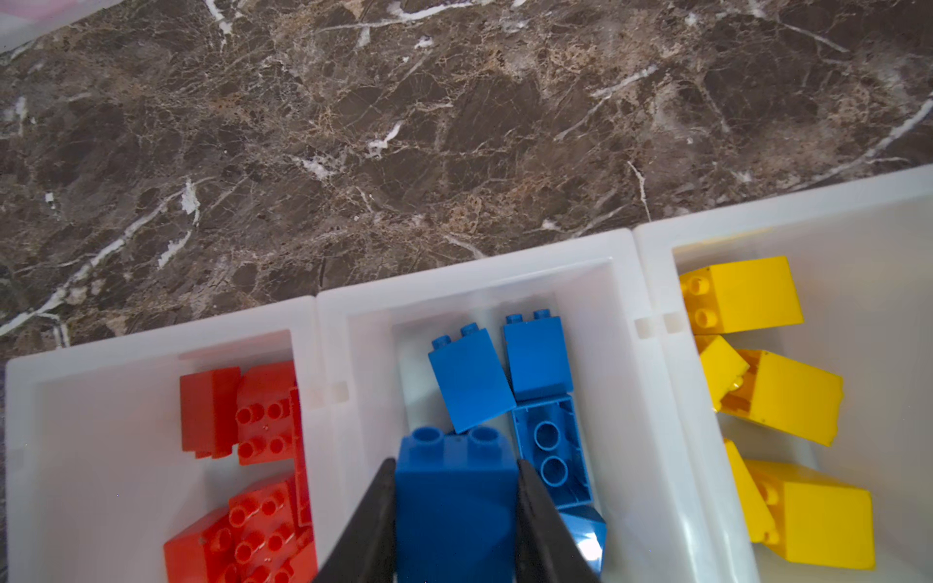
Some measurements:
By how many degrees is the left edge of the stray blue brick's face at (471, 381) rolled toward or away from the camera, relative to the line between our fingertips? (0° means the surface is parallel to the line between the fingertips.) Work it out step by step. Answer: Normal (right, down, forward): [0.01, -0.15, -0.99]
Line between the fingertips: [1.00, 0.00, 0.05]
Result: away by 2 deg
